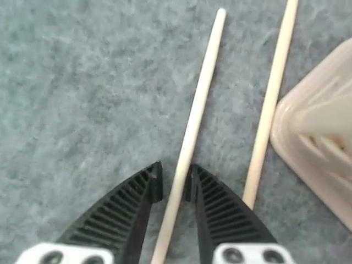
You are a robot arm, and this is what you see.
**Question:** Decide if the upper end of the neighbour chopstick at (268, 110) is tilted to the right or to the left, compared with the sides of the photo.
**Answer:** To the right.

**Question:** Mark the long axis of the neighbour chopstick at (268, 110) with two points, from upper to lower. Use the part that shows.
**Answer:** (292, 0) and (246, 208)

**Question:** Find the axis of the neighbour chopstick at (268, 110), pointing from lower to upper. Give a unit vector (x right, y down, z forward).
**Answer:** x=0.23, y=-0.97, z=0.05

